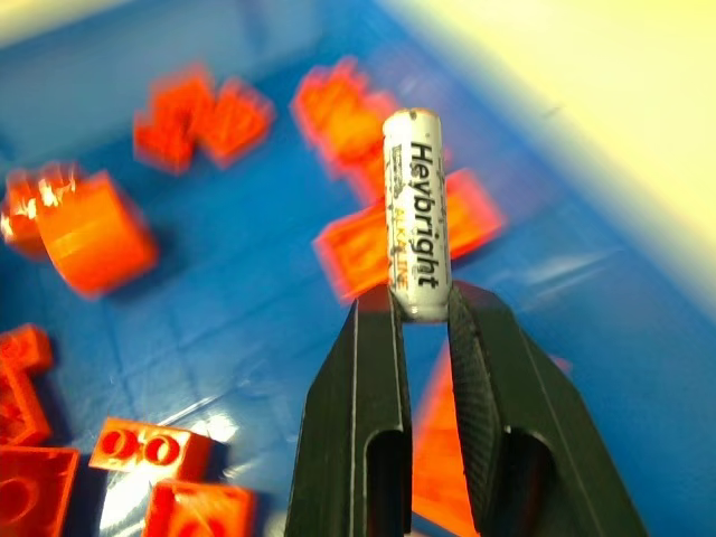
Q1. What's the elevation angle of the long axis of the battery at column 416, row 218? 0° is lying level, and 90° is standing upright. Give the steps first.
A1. Ends: upper column 411, row 109; lower column 420, row 322
Axis, lower to upper (right, down, forward): [-0.01, -0.98, 0.21]
Up: [-0.07, -0.48, -0.87]
Result: 16°

